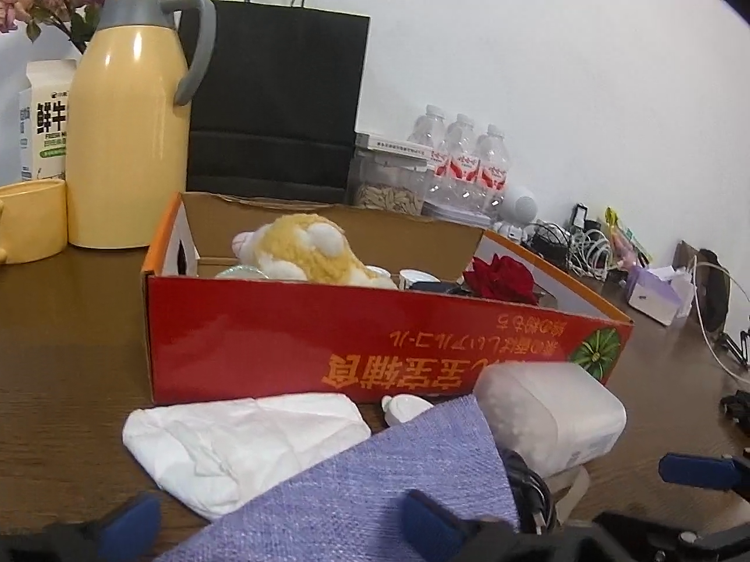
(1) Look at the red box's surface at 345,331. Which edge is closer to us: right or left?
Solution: Left.
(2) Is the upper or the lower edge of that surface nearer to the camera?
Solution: Upper.
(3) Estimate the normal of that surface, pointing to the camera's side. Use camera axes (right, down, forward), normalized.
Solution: x=0.33, y=0.42, z=-0.85
